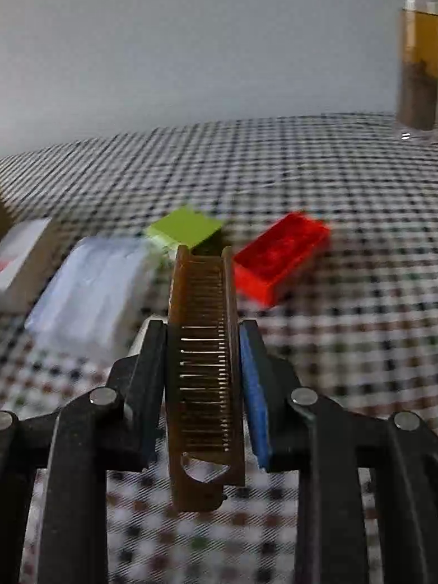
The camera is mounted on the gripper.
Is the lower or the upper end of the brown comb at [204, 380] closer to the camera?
Lower
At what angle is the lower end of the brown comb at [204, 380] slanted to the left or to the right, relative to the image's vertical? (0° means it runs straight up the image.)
0°
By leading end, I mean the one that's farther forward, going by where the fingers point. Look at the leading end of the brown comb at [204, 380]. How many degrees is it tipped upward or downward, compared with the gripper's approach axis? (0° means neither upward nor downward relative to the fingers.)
Up by 33°
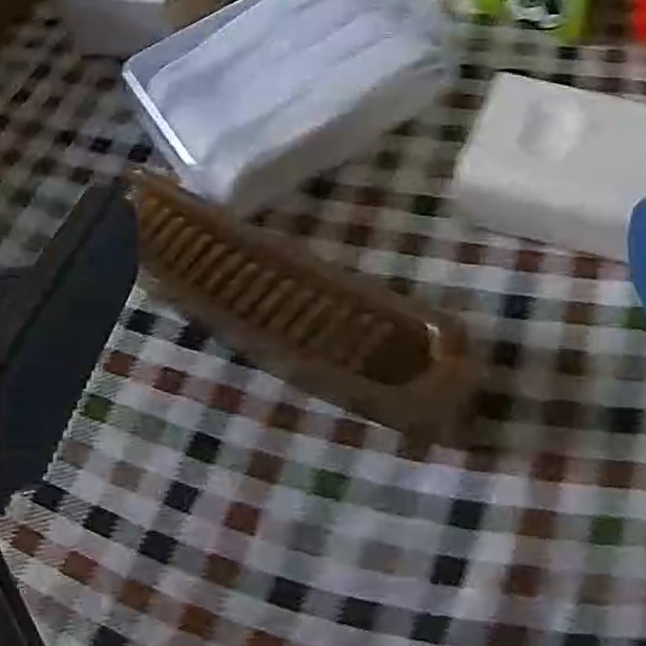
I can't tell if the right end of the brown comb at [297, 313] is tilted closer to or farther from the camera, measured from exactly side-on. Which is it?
Closer
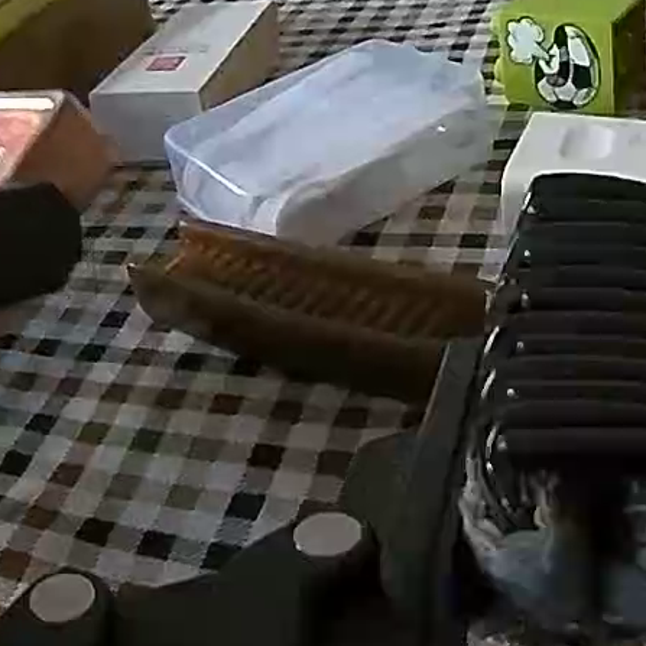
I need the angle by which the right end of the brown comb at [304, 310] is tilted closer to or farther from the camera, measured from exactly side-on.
Closer by 33°
